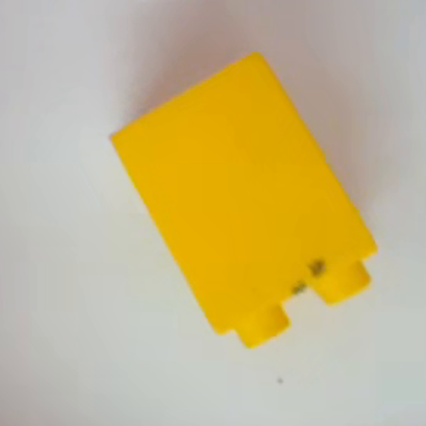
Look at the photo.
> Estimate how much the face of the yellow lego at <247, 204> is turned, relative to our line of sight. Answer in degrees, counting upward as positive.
-2
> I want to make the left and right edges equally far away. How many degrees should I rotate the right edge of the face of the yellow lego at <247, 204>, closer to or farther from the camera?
0 deg.
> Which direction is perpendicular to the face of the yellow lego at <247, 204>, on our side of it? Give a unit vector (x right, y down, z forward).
x=-0.03, y=0.05, z=-1.00
